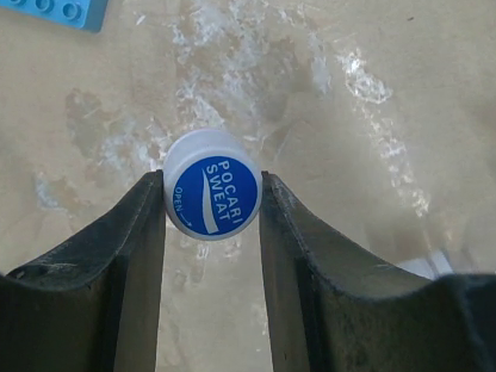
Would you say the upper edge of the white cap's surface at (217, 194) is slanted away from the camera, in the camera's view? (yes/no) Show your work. Normal (right, down, forward): (0.25, 0.36, -0.90)
Result: no
